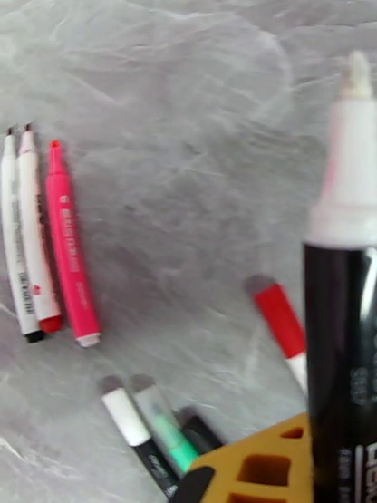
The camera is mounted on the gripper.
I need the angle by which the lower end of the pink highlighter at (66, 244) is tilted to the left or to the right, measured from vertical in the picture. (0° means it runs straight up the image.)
10 degrees to the right.
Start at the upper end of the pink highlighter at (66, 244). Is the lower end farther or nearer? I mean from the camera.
Nearer.
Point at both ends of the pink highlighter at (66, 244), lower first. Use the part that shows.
(92, 345) and (55, 140)
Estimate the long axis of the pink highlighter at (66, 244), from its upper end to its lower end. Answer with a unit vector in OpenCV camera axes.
(0.28, 0.95, -0.15)
